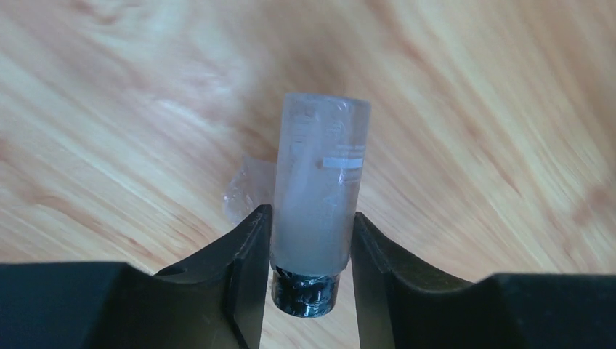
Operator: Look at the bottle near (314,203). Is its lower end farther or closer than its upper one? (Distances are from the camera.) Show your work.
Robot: Ends: lower (300,316); upper (326,95)
Axis, upper to lower (right, down, forward): x=-0.11, y=0.98, z=0.14
Result: Farther.
